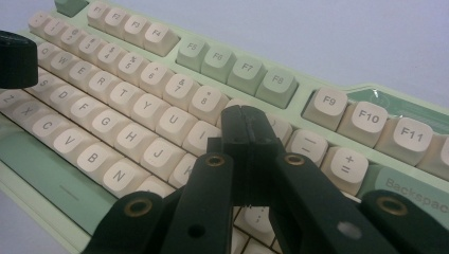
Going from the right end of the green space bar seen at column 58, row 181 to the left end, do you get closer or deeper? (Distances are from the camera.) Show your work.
Ends: left column 4, row 136; right column 104, row 221
Axis, right to left (right, down, forward): x=-0.84, y=-0.44, z=0.32
Result: deeper
